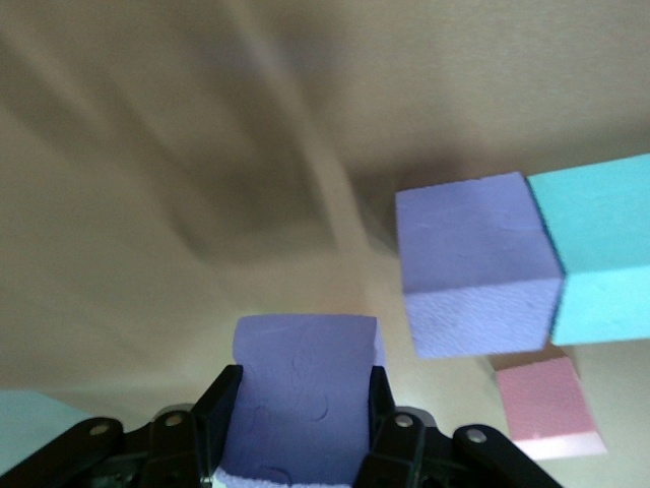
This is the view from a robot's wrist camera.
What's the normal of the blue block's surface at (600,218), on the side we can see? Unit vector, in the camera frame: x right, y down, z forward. [-0.30, -0.64, -0.71]
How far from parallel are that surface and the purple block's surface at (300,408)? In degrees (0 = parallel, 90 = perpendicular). 6 degrees.
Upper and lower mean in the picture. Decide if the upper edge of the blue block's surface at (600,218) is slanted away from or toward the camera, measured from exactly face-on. Away.
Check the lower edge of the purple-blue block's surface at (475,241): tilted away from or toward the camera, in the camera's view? Toward.
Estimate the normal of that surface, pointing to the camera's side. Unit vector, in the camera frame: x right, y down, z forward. [-0.26, -0.64, -0.72]
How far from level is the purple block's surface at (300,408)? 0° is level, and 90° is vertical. 90 degrees.
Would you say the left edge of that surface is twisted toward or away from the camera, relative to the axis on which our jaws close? Away.
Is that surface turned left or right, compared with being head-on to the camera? Left.
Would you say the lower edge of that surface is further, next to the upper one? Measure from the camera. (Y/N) N
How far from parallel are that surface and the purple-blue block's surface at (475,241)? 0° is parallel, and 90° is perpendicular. 5 degrees.
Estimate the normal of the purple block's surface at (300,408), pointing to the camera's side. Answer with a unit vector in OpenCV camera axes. [-0.19, -0.67, -0.72]
